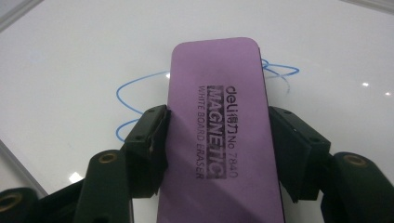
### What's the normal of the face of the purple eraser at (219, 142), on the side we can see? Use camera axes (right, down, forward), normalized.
x=-0.12, y=-0.37, z=-0.92

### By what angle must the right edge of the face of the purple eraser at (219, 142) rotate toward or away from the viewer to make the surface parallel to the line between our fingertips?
turn it 7° away from the viewer

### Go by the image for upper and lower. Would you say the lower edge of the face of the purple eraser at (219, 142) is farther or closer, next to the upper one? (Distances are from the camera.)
closer

